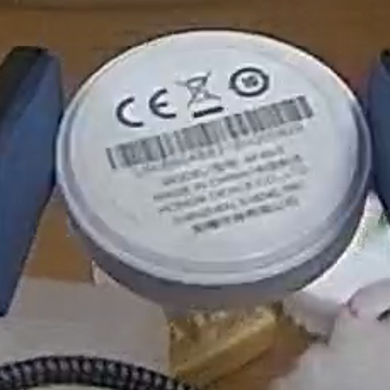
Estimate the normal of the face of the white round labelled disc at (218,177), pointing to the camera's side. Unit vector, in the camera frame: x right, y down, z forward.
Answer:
(-0.07, -0.44, -0.90)
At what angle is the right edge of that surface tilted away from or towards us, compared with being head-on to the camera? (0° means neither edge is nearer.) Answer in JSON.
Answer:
{"direction": "towards", "degrees": 3}
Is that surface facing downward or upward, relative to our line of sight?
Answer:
Up.
